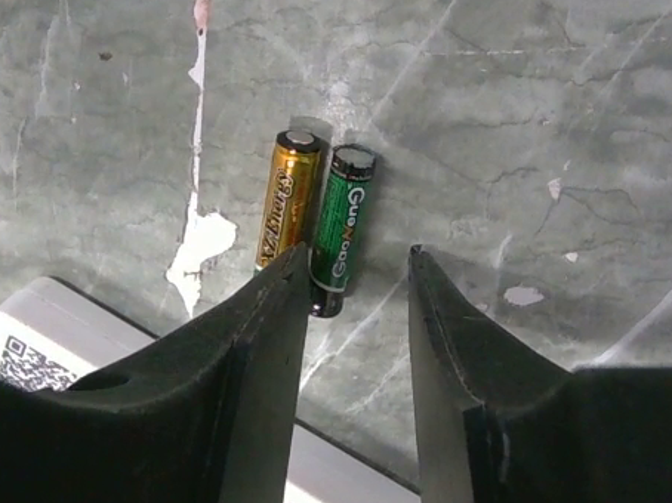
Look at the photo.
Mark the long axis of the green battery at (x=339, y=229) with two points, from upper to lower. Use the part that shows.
(x=355, y=144) and (x=323, y=316)

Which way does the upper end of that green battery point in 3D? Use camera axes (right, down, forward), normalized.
x=0.16, y=-0.83, z=-0.53

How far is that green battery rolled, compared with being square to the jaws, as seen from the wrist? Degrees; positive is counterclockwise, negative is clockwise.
-12

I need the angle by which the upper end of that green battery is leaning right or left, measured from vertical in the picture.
Right by 11 deg

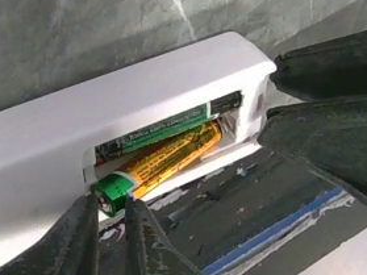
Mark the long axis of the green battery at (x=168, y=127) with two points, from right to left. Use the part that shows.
(x=242, y=97) and (x=95, y=157)

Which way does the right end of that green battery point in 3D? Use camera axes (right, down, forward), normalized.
x=0.85, y=-0.35, z=0.39

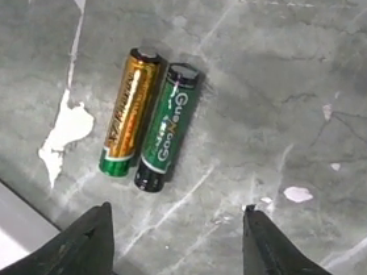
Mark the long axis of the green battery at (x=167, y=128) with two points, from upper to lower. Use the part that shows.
(x=189, y=65) and (x=144, y=191)

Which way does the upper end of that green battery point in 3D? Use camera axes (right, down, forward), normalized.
x=0.32, y=-0.87, z=-0.37

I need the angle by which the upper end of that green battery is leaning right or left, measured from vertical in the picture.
Right by 19 deg

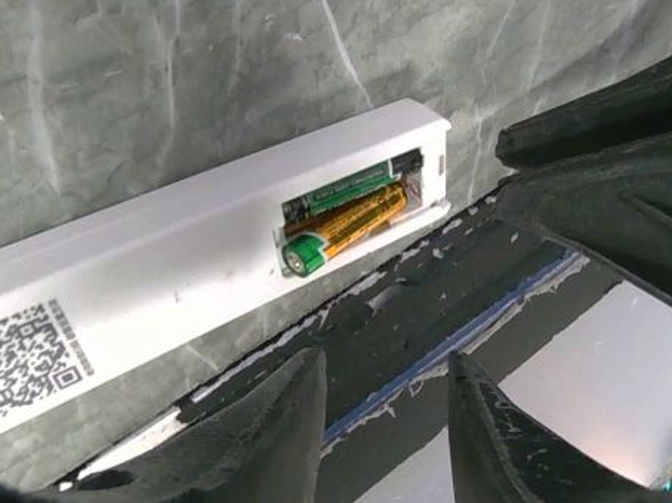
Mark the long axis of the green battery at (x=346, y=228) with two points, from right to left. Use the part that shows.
(x=406, y=191) and (x=286, y=265)

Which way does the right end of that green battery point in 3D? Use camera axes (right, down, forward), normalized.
x=0.71, y=-0.46, z=0.53

